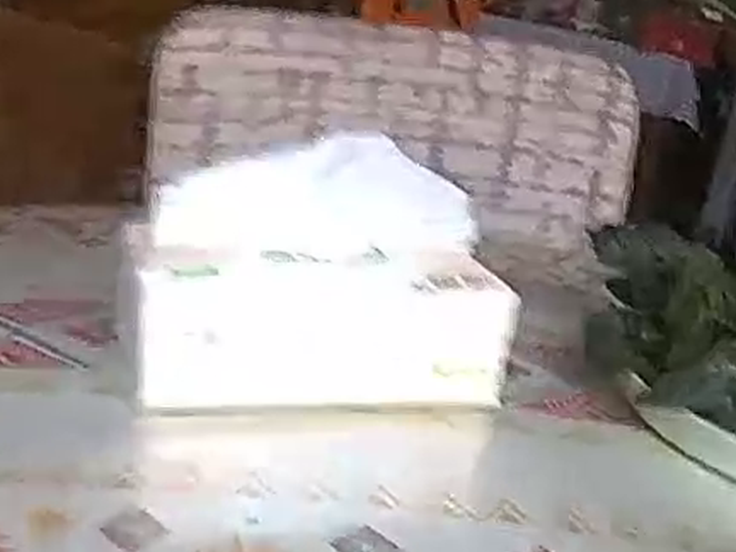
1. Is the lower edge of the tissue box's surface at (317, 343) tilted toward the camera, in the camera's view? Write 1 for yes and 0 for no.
0
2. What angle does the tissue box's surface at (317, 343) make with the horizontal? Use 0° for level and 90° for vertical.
88 degrees
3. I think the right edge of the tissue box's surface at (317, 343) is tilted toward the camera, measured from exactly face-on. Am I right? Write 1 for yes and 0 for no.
0
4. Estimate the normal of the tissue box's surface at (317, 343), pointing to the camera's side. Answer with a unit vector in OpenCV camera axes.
[0.29, 0.29, -0.91]
